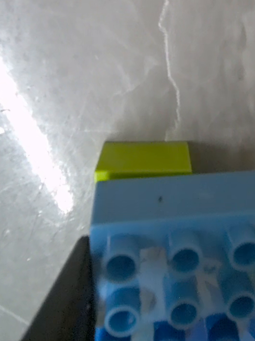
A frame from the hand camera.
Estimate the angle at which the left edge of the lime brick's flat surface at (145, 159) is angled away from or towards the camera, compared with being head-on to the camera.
2 degrees away
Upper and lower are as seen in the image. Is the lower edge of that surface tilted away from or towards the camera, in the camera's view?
towards
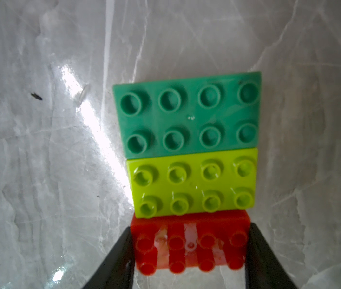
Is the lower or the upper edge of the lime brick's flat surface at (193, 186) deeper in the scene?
lower
